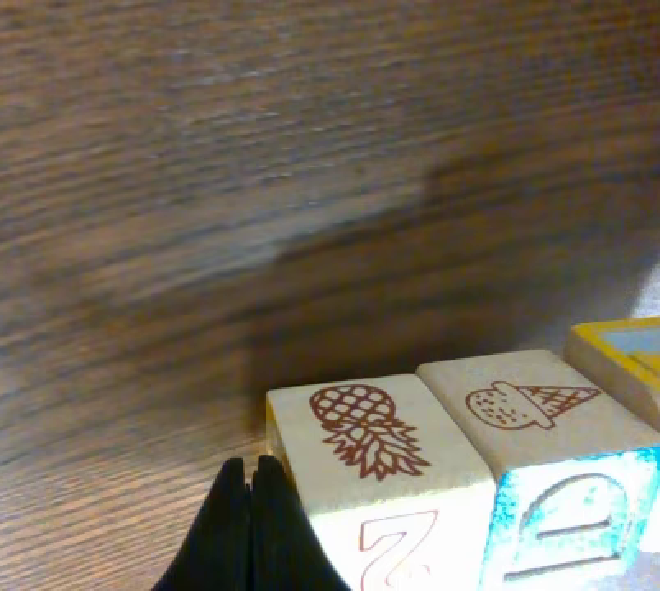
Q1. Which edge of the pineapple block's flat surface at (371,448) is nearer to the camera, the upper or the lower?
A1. lower

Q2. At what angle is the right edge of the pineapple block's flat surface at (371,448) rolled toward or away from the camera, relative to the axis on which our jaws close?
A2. toward by 3°

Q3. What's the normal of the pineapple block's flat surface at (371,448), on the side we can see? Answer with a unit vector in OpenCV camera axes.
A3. (0.03, -0.86, -0.51)

